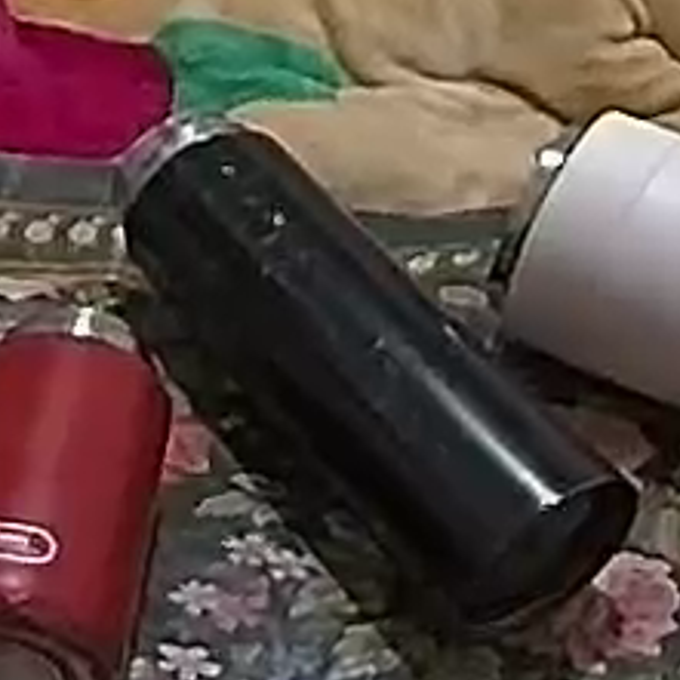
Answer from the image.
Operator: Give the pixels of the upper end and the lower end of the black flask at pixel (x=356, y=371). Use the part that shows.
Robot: (x=148, y=137) and (x=570, y=596)
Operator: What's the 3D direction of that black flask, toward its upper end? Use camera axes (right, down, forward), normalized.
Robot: x=-0.54, y=-0.62, z=0.57
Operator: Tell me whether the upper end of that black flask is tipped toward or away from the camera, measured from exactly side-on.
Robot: away
